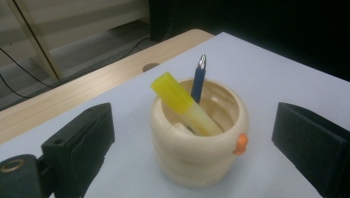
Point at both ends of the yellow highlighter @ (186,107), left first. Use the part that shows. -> (157,78) and (217,138)
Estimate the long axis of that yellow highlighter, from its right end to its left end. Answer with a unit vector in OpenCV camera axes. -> (-0.67, -0.66, -0.34)
